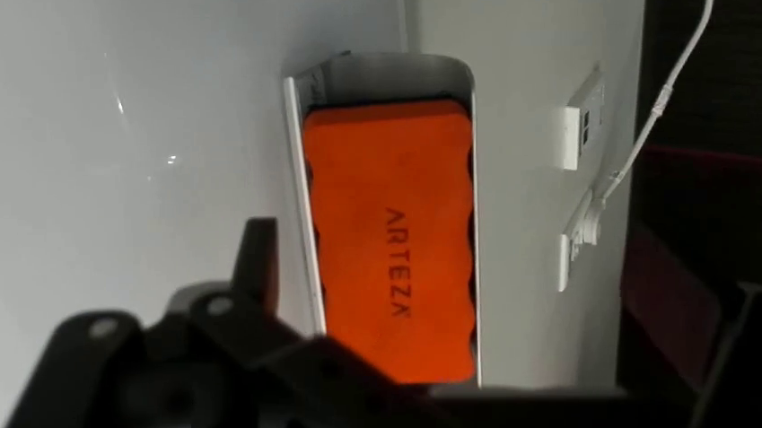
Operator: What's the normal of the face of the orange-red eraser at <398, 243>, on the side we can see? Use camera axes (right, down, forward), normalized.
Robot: [-0.06, 0.43, -0.90]
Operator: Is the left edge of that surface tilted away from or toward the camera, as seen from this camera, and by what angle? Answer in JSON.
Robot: {"direction": "away", "degrees": 2}
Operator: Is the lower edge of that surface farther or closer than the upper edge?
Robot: Farther.
